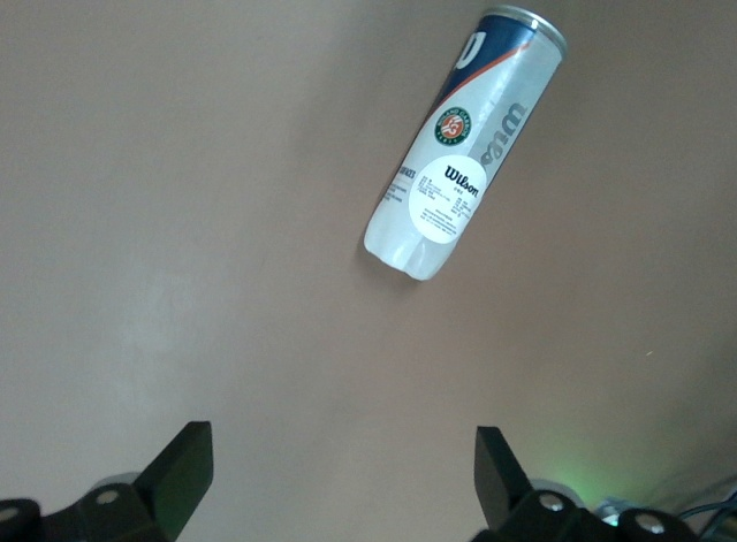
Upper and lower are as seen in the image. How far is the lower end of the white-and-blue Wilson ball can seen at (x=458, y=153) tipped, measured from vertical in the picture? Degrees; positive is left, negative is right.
30
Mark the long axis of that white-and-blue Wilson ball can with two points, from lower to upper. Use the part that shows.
(x=391, y=267) and (x=538, y=16)
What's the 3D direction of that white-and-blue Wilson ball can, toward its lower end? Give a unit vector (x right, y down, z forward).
(-0.49, 0.85, 0.18)
